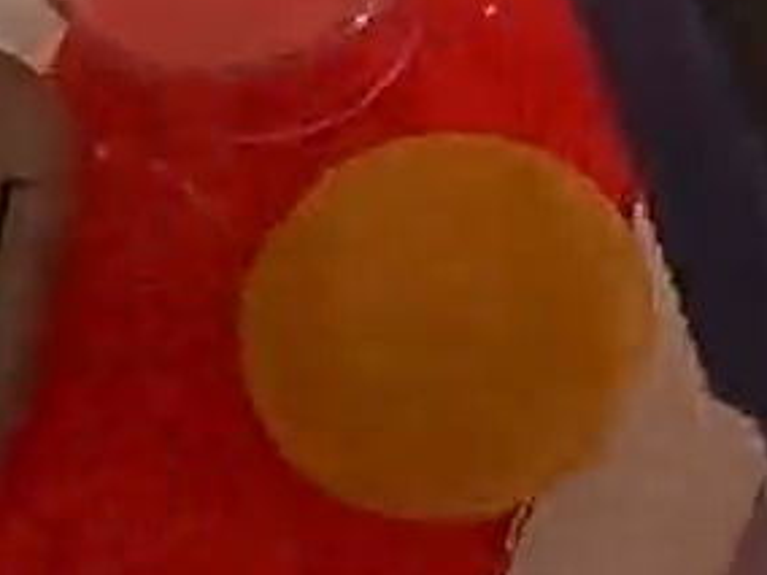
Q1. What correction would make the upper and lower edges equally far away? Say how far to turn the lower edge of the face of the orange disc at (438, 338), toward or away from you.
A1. 0 deg

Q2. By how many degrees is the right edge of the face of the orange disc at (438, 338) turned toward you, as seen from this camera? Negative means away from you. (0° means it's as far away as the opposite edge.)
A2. 1

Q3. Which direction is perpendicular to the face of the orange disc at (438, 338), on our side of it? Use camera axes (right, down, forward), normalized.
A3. (-0.05, -0.03, -1.00)

